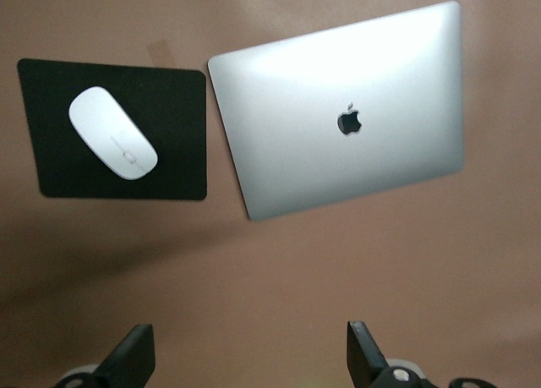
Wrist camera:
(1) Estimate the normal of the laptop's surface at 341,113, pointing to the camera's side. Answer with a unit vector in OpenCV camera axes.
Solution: [0.10, 0.30, -0.95]
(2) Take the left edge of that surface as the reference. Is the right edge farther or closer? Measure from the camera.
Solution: Farther
